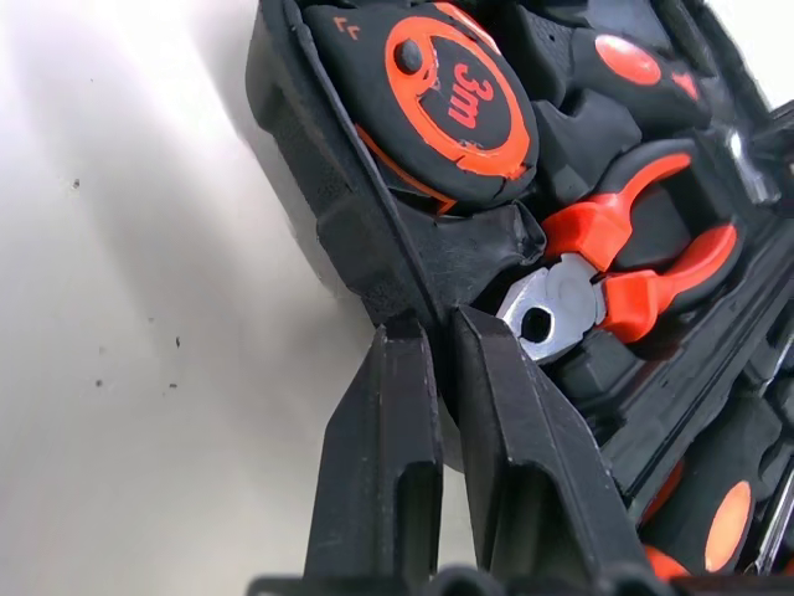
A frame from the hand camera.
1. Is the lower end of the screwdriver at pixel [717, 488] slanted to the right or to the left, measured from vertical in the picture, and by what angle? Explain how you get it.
Ends: lower [671, 582]; upper [763, 396]
Result: left by 26 degrees
